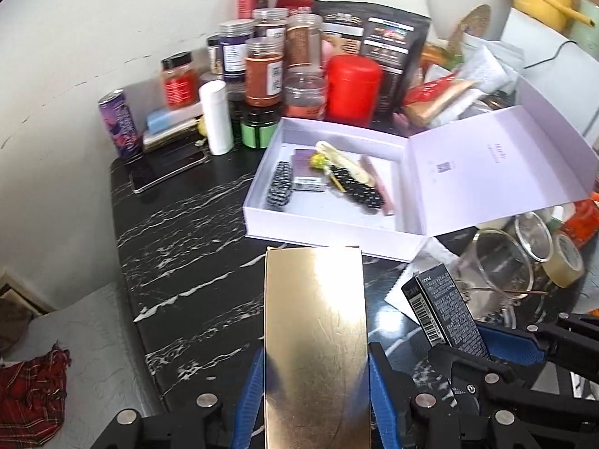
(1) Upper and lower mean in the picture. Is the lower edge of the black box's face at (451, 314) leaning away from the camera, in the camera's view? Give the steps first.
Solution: Normal (right, down, forward): [0.17, -0.51, -0.84]
Result: No
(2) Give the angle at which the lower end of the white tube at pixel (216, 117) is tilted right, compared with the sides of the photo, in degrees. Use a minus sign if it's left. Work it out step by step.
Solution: Ends: lower (223, 154); upper (211, 81)
Result: 10
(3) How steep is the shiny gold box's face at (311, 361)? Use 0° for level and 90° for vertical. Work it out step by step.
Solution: Normal (right, down, forward): [-0.04, -0.46, -0.89]
Up: [0.03, -0.62, -0.78]
Result: 11°
